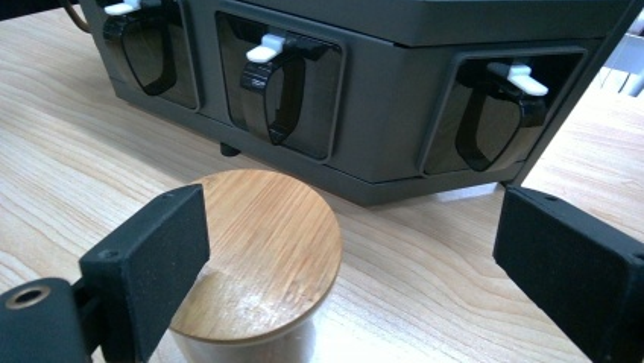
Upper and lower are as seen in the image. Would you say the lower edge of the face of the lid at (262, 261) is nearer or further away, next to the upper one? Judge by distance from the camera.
Nearer
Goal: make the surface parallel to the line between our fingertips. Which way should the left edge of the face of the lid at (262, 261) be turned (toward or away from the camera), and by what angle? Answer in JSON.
{"turn": "none", "degrees": 0}
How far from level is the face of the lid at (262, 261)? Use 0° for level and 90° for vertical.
4°
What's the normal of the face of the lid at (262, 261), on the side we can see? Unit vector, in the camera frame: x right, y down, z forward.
x=0.01, y=-0.72, z=-0.69
